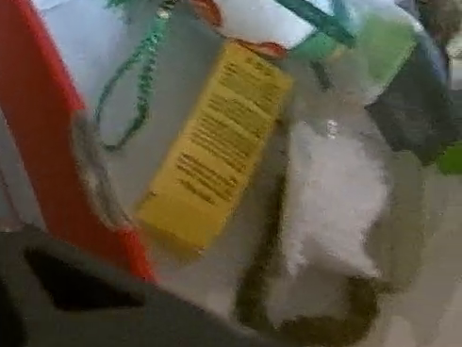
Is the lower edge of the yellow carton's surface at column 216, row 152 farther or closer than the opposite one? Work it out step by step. Normal (right, down, forward): [0.35, -0.33, -0.88]
Result: Closer
